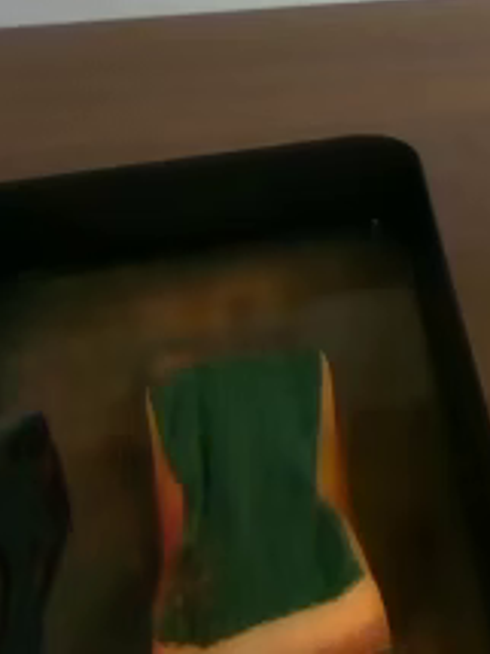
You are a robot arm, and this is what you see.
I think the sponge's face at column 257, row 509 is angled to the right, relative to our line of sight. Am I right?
no
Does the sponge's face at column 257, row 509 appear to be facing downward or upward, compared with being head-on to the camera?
up
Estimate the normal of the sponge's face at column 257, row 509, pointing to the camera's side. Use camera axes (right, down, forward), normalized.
x=-0.21, y=-0.73, z=-0.65
